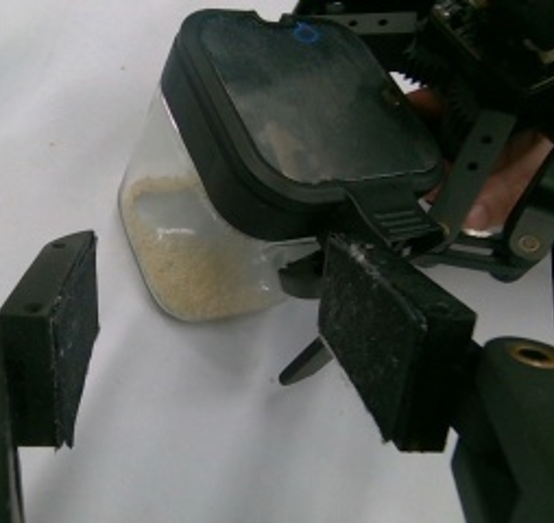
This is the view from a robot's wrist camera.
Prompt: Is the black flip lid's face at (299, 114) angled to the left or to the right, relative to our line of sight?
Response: Right.

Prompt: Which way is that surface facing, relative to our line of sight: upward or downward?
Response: Up.

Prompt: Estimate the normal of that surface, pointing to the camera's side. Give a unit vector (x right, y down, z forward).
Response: [0.41, -0.48, -0.78]

